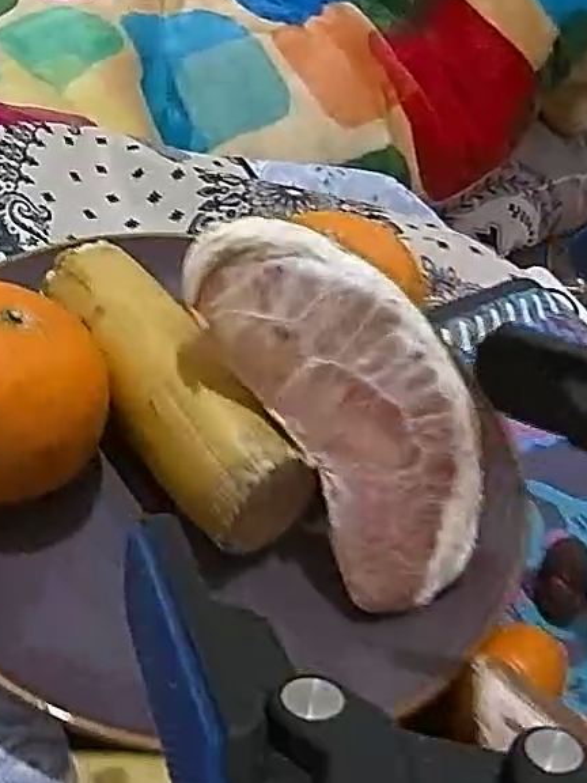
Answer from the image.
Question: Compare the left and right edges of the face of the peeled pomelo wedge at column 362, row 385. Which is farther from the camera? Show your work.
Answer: Normal (right, down, forward): [0.15, -0.03, -0.99]
Result: right

